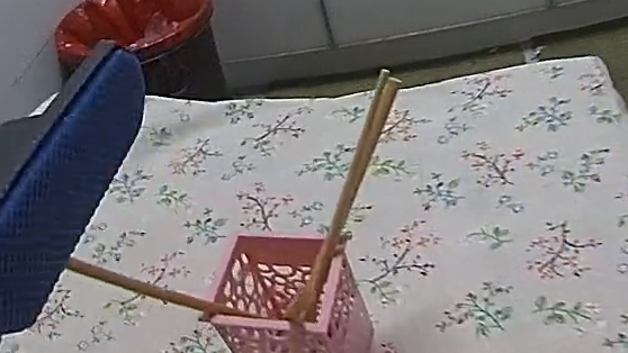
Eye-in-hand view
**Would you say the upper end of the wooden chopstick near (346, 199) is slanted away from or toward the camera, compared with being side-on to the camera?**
toward

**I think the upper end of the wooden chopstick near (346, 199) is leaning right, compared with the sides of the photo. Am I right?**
yes

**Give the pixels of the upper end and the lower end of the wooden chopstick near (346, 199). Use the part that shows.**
(393, 73) and (299, 323)

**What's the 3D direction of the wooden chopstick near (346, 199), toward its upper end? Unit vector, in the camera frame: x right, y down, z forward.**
(0.34, -0.91, -0.24)

